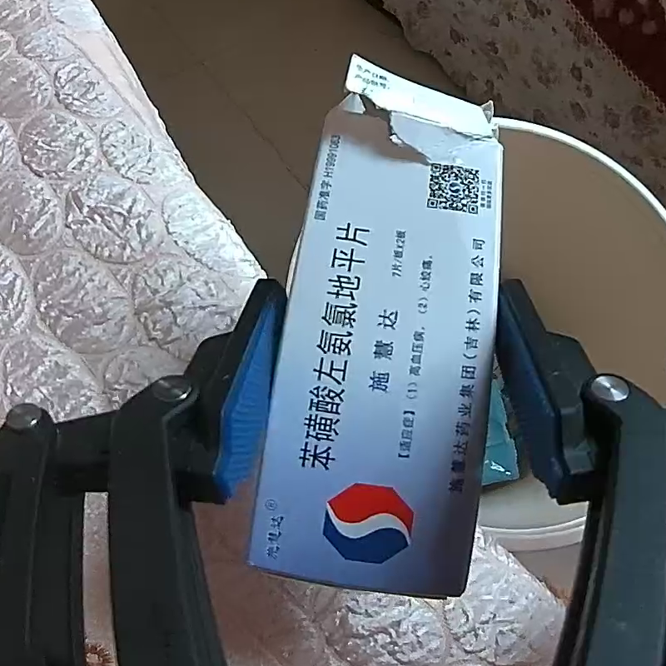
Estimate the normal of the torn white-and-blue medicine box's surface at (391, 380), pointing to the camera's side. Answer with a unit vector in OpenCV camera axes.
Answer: [-0.04, -0.20, -0.98]
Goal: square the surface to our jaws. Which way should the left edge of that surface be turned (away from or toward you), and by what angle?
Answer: Turn it away from me by 2 degrees
